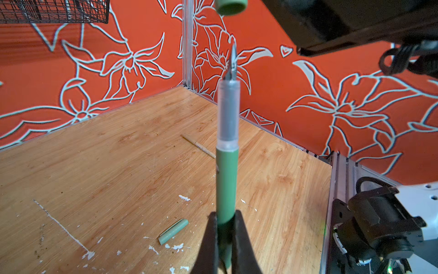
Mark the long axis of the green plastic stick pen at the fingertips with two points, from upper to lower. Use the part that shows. (229,43) and (224,268)
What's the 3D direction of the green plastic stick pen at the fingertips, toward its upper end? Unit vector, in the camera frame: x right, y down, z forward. (0.01, -0.96, -0.26)
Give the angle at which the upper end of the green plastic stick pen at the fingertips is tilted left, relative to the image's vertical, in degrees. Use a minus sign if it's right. -1
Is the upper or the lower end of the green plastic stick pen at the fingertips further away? lower
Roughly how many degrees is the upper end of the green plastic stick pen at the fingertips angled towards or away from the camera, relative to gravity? away by 24 degrees
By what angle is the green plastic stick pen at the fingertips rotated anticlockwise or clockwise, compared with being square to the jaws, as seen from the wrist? clockwise by 1 degree
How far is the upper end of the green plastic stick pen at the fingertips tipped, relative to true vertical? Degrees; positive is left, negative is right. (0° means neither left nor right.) 13
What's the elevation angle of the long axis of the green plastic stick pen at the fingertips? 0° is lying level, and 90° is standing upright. 63 degrees
